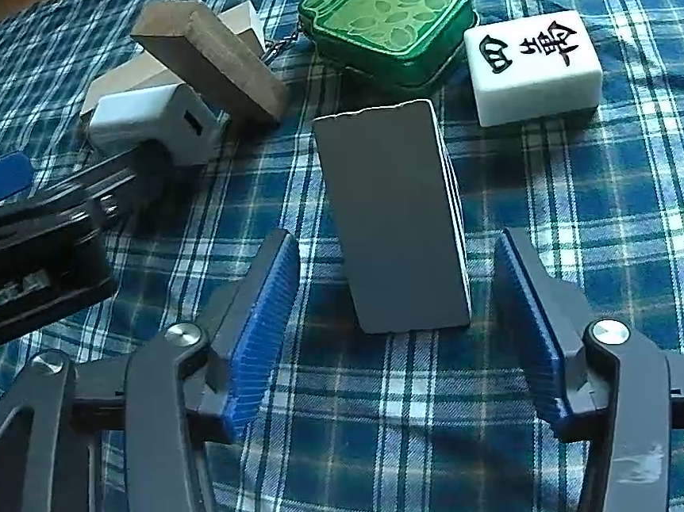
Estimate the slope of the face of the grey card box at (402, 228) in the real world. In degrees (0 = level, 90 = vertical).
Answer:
44°
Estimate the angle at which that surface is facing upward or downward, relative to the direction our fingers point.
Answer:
up by 9°
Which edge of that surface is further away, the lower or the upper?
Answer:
lower
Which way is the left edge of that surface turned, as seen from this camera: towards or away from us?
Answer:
away
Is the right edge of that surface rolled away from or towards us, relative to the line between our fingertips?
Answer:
towards
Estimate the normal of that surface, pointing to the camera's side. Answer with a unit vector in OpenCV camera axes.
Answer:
[-0.25, 0.39, -0.89]
